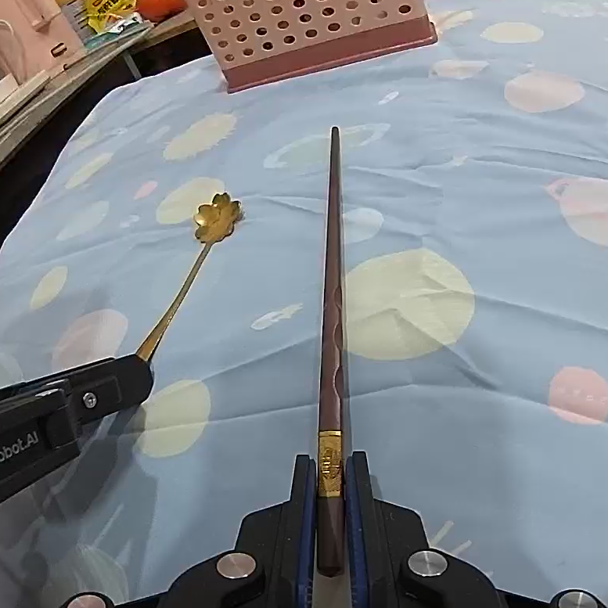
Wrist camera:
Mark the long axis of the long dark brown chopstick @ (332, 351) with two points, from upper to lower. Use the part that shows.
(335, 127) and (328, 576)
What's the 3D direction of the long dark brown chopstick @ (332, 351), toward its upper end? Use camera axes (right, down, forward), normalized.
(0.05, -0.69, 0.72)
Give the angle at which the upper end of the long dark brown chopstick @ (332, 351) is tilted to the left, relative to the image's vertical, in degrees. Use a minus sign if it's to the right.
-1
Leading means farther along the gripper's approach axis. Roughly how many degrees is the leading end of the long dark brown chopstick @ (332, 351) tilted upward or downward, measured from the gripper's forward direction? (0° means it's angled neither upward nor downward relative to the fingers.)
up by 35 deg
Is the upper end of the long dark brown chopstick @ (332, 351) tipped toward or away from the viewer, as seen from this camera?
away
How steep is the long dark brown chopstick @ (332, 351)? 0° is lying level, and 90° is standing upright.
3 deg
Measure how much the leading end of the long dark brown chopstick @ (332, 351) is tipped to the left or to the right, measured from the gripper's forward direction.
right by 1 deg
